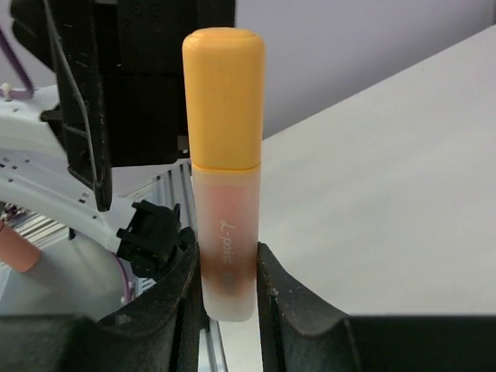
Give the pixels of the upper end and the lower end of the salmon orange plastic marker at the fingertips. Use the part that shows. (226, 28) and (226, 321)
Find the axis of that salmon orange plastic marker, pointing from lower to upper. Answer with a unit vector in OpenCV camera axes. x=0.03, y=-0.89, z=-0.46
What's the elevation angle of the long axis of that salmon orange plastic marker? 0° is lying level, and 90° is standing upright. 61°
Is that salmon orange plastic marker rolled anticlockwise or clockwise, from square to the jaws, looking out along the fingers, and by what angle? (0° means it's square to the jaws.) 1° clockwise
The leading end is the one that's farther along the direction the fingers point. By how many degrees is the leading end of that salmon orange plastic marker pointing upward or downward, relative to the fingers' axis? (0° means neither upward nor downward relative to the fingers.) 71° up
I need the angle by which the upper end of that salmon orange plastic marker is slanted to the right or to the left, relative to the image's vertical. 0°
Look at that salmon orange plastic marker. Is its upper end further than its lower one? no
